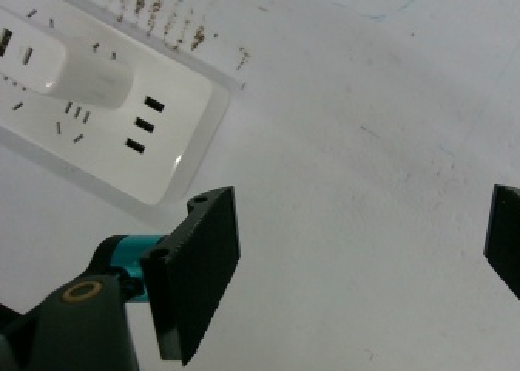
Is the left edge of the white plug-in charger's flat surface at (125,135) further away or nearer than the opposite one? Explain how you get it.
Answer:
Normal (right, down, forward): (-0.25, 0.07, -0.97)
Result: further away
